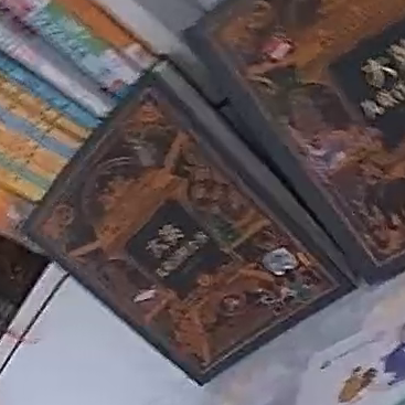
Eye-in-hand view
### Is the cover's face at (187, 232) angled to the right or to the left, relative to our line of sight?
left

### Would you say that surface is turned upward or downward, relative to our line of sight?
down

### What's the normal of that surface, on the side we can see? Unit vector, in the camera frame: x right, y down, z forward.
(-0.38, 0.53, -0.76)

